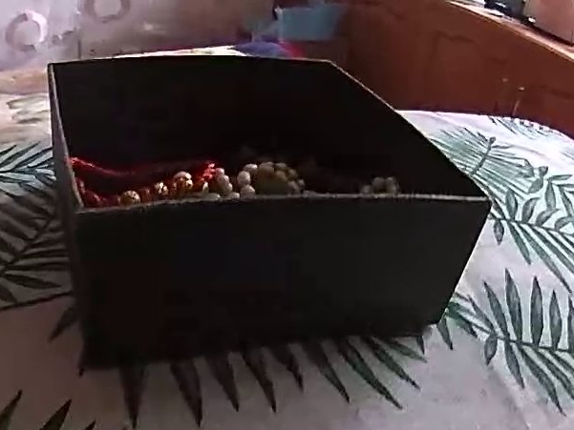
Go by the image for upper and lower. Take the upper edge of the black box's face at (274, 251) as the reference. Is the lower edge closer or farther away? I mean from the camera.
farther away
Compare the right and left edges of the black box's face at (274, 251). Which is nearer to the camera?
the left edge
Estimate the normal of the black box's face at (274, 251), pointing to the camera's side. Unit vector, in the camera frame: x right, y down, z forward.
(0.36, 0.54, -0.76)
